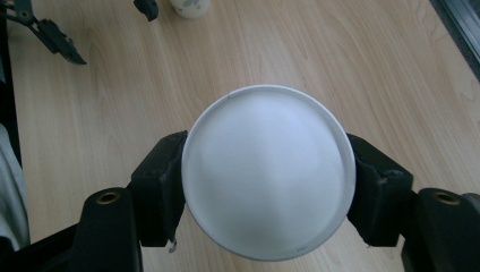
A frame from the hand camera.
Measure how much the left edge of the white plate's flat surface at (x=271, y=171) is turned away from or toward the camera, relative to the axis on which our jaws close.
away by 4°
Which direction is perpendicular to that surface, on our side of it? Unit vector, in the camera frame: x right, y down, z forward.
x=-0.06, y=-0.16, z=-0.98
